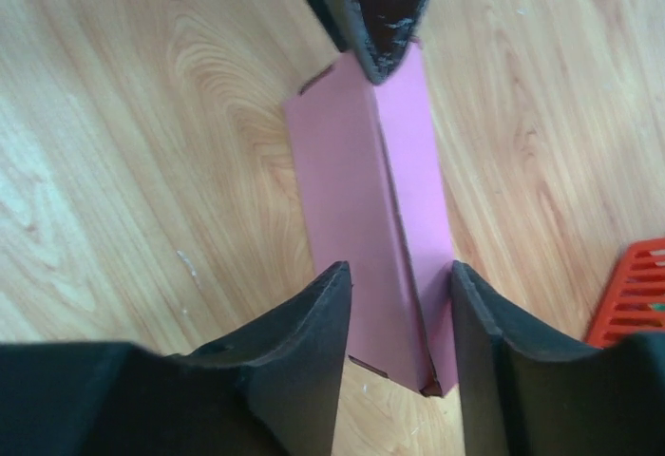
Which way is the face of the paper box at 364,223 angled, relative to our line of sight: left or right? left
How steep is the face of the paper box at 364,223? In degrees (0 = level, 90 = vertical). 90 degrees
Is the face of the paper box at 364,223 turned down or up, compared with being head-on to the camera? down
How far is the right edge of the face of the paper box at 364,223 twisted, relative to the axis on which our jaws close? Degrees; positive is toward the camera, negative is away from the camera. 53
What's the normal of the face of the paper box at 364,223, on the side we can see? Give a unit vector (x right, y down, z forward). [-0.89, 0.16, -0.44]
